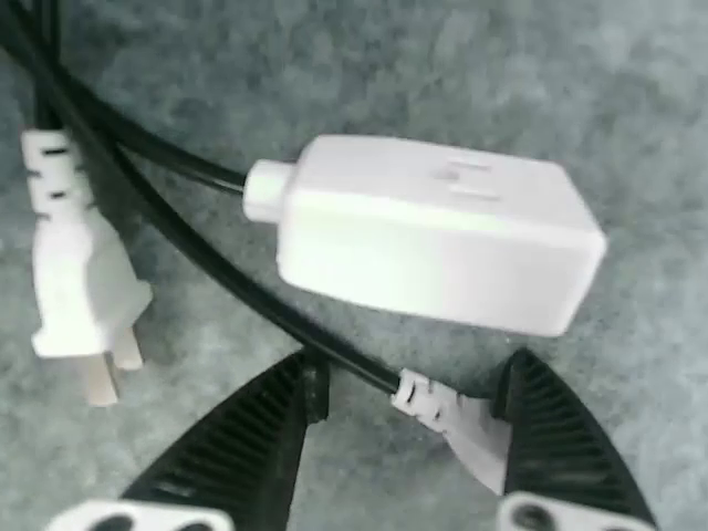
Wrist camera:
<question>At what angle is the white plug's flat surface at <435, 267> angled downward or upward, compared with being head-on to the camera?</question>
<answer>Down by 25°</answer>
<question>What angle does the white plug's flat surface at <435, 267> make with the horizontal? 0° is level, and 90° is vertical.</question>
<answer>3°</answer>
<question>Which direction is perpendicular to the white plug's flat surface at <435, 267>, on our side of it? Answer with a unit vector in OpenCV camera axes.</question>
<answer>x=-0.05, y=0.42, z=-0.91</answer>
